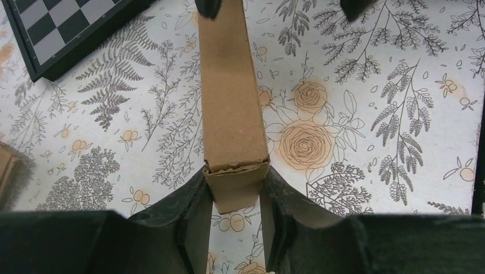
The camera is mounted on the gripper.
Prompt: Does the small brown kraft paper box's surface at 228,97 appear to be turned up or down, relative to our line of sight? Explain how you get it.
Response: Normal (right, down, forward): [-0.03, -0.42, -0.91]
Result: Up

